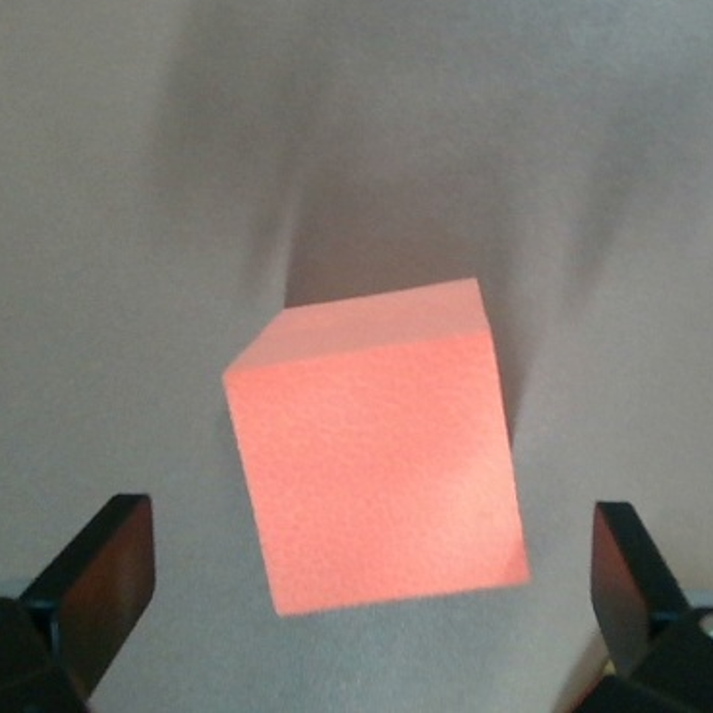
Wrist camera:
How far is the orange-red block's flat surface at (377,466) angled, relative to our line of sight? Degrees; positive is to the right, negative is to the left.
-5
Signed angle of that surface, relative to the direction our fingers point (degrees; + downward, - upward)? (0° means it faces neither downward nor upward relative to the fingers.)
3
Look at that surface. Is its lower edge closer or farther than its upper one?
Farther
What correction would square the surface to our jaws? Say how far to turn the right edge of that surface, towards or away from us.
Turn it away from us by 2 degrees
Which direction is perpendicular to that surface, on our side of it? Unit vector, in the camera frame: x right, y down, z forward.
[-0.12, 0.27, -0.96]
